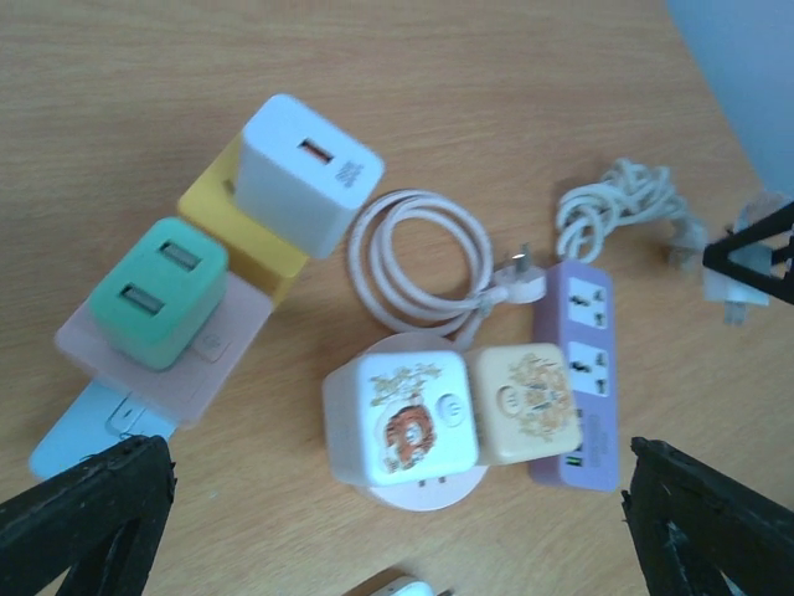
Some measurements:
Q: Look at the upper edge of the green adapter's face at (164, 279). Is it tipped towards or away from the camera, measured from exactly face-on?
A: Away
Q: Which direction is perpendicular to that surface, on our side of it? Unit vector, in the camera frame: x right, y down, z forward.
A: [0.38, -0.25, -0.89]
